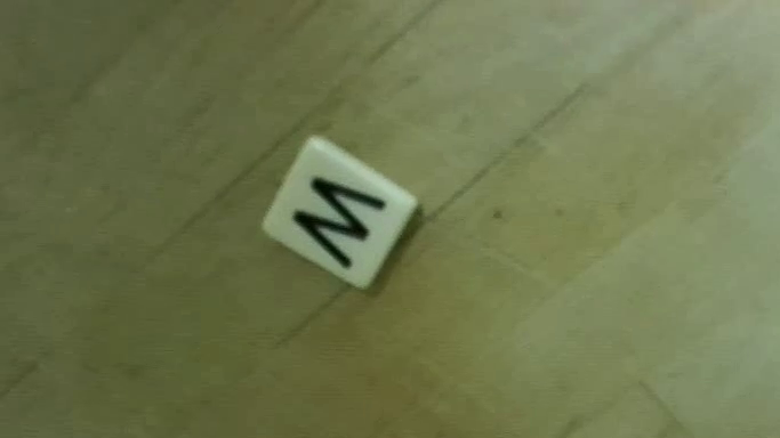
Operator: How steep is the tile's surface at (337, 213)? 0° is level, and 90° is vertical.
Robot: 1°.
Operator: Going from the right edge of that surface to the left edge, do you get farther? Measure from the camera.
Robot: Yes.
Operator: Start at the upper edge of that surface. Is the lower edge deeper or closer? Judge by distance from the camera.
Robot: Deeper.
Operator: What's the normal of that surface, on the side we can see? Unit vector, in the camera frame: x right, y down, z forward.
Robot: x=-0.27, y=0.19, z=-0.94
